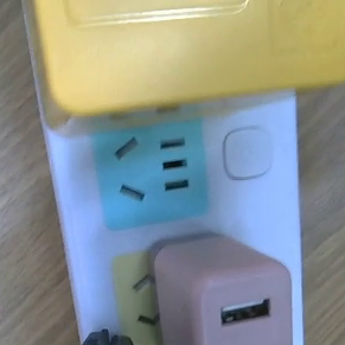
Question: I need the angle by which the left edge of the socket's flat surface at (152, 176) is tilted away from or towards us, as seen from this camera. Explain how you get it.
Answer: Normal (right, down, forward): x=0.28, y=0.06, z=-0.96
Result: Towards us by 14°.

